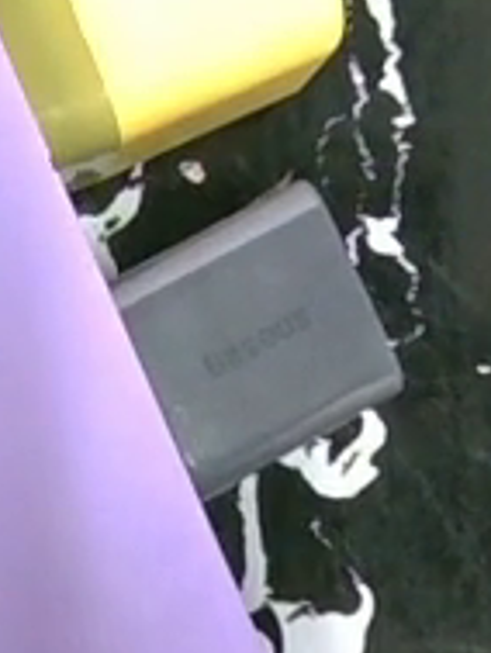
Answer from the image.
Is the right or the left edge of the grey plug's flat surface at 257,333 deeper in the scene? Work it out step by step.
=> Normal (right, down, forward): [0.28, -0.12, -0.95]
Result: the right edge
